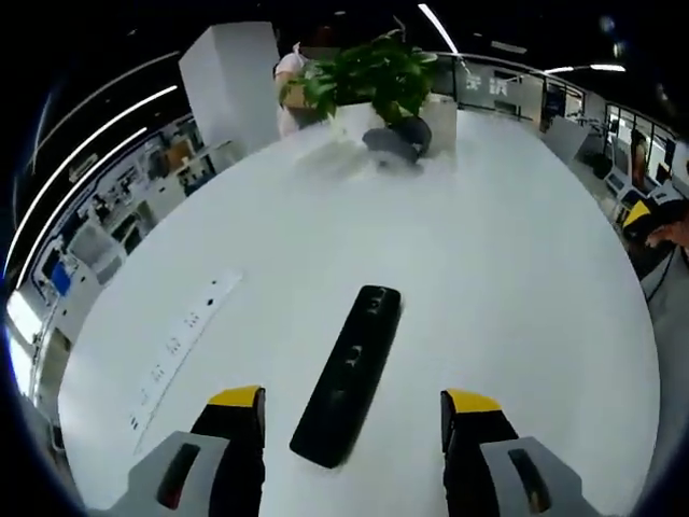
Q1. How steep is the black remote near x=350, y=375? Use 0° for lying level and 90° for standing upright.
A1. 1 degree.

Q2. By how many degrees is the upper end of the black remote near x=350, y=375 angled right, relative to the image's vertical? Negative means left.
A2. 23

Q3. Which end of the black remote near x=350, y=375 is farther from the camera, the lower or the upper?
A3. Upper.

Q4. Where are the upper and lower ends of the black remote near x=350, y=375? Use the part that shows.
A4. x=385, y=286 and x=312, y=461

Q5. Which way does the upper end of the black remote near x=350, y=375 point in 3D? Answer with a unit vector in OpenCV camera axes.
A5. (0.39, -0.68, 0.62)

